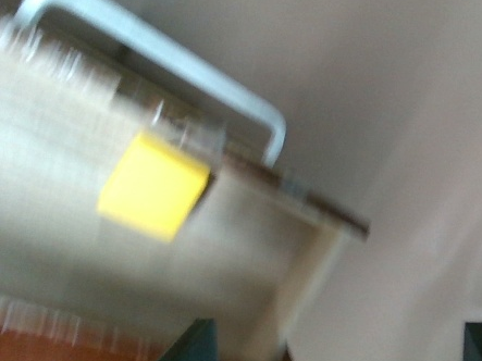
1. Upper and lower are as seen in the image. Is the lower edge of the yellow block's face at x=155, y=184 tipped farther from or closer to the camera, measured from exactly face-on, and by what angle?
19 degrees farther
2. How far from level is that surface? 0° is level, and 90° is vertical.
7 degrees
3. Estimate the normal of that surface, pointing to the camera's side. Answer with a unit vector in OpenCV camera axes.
(0.04, 0.32, -0.95)
